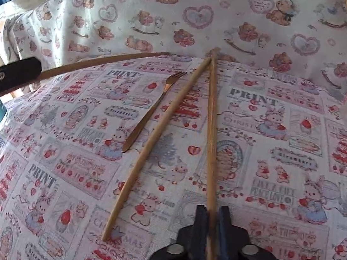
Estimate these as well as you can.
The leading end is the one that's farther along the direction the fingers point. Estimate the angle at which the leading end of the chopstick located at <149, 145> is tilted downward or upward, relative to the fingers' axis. Upward by 44 deg
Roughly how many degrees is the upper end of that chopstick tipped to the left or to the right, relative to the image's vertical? To the right by 30 deg
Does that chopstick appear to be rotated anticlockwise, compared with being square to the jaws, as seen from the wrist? No
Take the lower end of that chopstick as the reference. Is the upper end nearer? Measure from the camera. No
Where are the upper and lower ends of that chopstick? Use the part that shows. <208, 57> and <102, 240>
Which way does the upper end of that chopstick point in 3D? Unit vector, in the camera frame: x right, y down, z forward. x=0.41, y=-0.73, z=0.55
